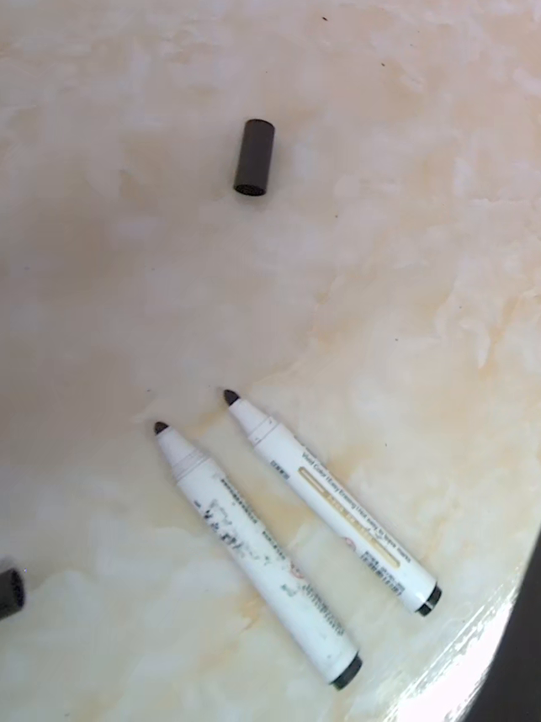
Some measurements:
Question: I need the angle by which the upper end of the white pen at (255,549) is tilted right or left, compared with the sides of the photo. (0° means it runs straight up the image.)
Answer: Left by 37 degrees

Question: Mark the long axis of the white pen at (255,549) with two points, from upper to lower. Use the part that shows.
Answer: (158,421) and (352,678)

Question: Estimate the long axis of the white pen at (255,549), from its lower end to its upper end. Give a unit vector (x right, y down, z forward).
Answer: (-0.58, -0.80, 0.14)

